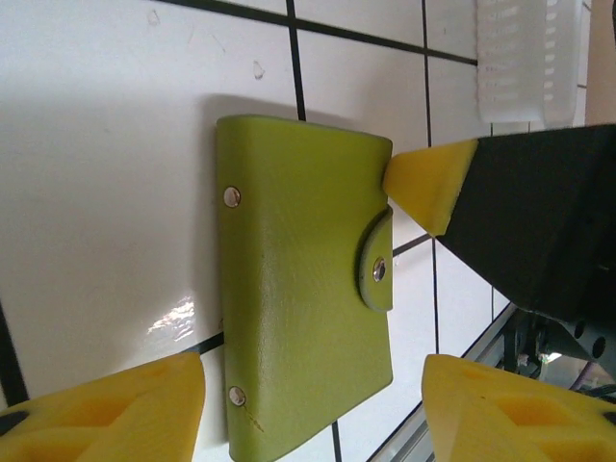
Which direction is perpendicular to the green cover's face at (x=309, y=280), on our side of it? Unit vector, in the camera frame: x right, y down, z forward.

[0.71, 0.09, -0.70]

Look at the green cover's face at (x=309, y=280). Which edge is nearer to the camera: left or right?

Left.

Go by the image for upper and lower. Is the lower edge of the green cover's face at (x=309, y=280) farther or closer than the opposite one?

Farther.

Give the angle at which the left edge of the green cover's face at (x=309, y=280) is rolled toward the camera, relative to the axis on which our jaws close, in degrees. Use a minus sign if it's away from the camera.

45

